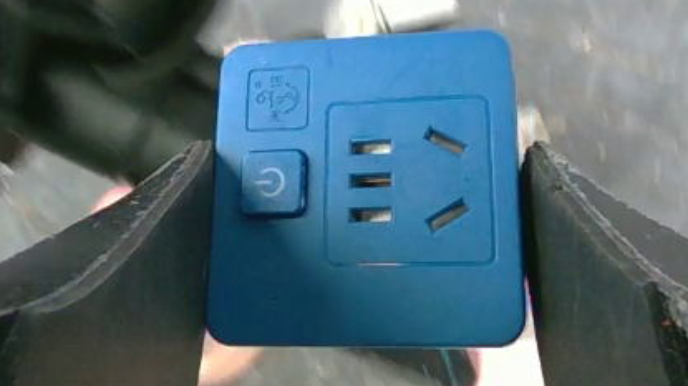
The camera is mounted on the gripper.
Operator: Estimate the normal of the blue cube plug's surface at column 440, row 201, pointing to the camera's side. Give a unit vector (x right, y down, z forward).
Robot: [-0.17, -0.10, -0.98]
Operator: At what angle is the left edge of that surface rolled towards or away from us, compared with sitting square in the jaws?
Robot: 7 deg away
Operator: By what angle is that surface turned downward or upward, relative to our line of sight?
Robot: 5 deg up
